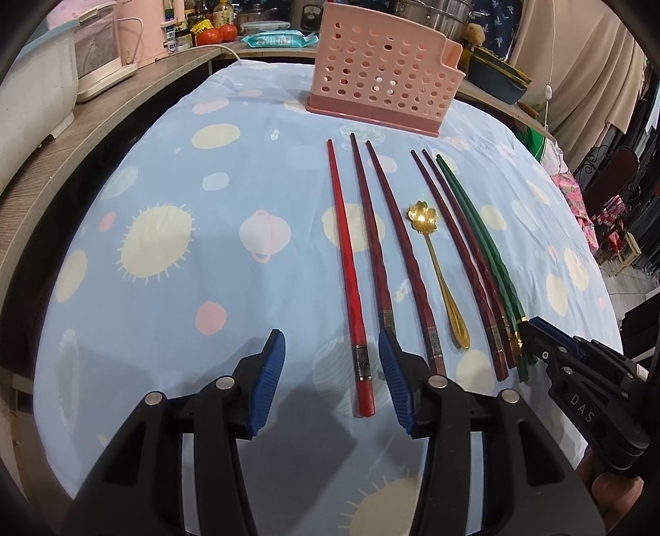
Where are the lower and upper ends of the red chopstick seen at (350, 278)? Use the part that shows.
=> (367, 417) and (329, 139)
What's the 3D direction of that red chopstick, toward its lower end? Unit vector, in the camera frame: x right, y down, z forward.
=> [0.08, 0.87, -0.49]
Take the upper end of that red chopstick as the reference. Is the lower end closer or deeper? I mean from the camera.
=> closer
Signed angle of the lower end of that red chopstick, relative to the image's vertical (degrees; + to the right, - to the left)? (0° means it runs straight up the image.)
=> 8
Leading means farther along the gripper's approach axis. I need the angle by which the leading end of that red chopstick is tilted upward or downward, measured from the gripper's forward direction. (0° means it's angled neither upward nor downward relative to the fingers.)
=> 45 degrees up
